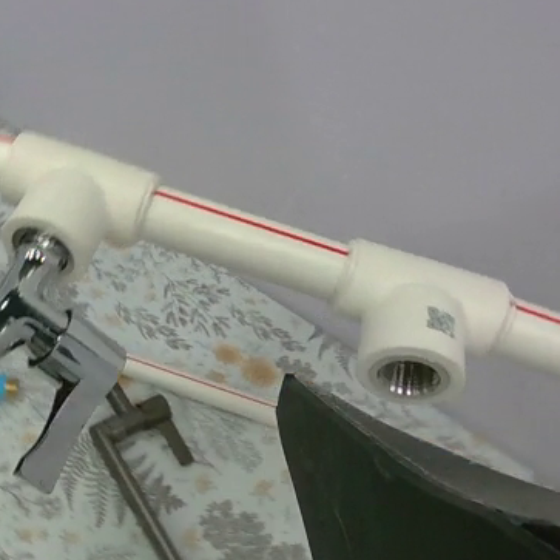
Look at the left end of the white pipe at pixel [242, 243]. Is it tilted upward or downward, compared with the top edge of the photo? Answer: Up.
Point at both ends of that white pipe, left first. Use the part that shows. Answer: [147, 210] and [340, 277]
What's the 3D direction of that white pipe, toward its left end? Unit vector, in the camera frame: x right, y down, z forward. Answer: x=-0.93, y=-0.34, z=-0.12
